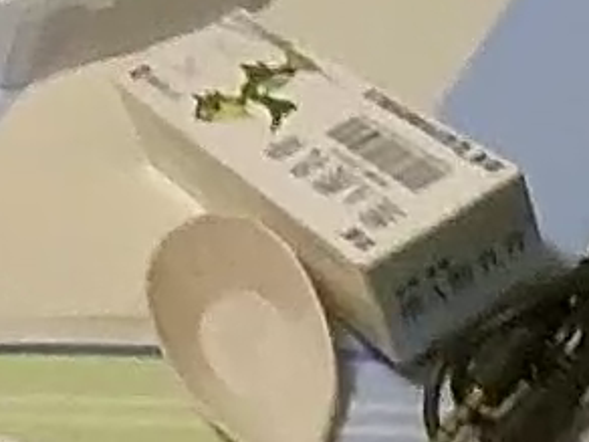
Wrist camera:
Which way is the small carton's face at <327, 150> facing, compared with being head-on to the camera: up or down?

Up.

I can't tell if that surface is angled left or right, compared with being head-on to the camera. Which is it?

Left.

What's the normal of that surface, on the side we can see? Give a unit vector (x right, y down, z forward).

(-0.32, -0.78, -0.54)

